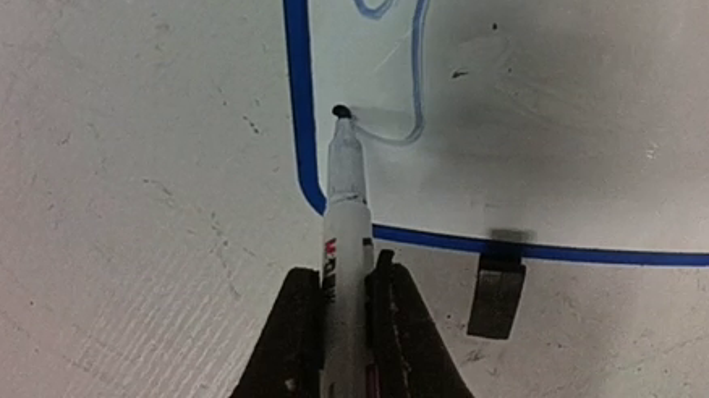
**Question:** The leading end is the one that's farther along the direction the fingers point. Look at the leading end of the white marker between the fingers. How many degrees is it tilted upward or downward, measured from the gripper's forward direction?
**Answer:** Down by 5 degrees

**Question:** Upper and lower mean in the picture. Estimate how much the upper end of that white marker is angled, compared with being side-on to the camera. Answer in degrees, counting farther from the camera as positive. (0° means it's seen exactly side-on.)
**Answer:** 48

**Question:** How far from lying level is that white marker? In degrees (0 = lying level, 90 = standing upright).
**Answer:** 39 degrees

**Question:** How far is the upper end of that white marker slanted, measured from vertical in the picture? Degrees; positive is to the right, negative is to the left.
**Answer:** 0

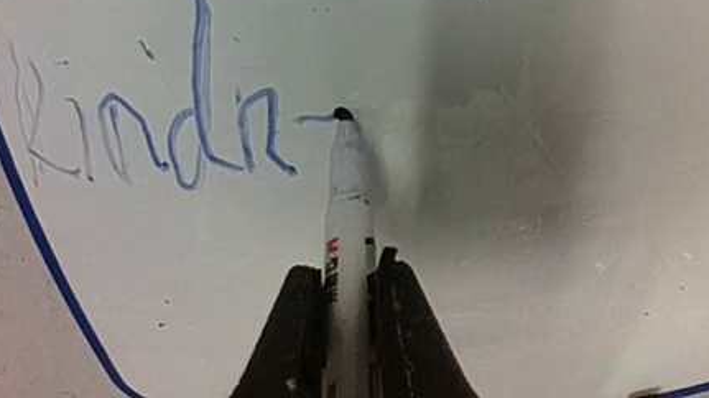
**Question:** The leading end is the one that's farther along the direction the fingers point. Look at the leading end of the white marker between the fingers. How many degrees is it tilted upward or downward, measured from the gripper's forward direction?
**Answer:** Down by 12 degrees

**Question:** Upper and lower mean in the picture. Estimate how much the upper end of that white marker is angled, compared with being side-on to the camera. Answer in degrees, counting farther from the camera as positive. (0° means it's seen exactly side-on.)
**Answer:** 56

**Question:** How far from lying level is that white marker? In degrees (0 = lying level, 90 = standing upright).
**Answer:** 35 degrees

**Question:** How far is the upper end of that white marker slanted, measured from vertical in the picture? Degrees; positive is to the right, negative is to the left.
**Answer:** 1

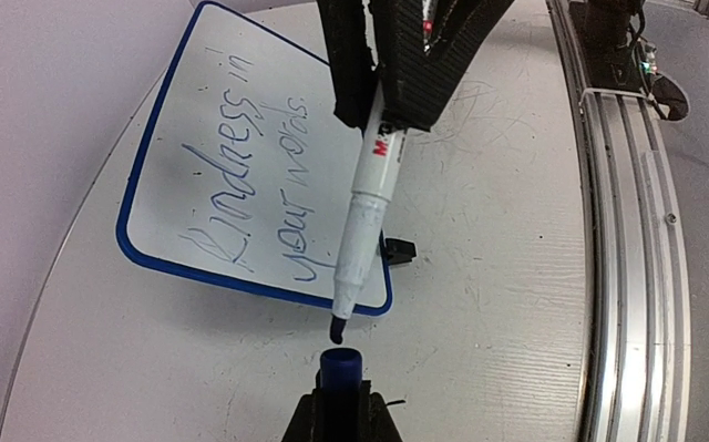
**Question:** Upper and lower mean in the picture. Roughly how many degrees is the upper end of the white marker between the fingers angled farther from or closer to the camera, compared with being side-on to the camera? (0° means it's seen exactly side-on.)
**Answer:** Closer by 1 degree

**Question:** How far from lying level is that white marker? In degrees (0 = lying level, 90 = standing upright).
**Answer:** 26 degrees

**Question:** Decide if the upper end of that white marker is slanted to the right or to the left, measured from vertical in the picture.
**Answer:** Right

